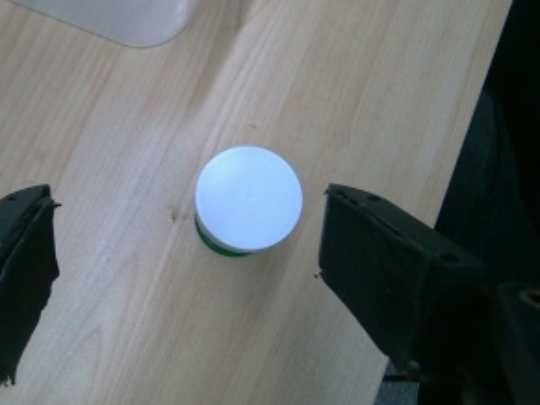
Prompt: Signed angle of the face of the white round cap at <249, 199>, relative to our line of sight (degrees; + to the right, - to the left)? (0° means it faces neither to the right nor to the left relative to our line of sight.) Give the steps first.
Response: Normal (right, down, forward): x=0.17, y=-0.23, z=-0.96
Result: 7

